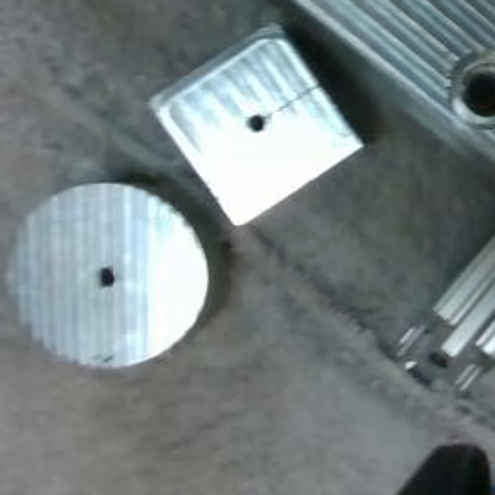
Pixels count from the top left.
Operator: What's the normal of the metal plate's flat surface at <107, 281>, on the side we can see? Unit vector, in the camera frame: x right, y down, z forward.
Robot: (-0.19, 0.10, -0.98)
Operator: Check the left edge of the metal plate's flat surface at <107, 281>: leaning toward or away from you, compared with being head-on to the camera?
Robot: Away from me
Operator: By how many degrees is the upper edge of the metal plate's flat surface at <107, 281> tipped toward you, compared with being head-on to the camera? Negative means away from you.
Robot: 8
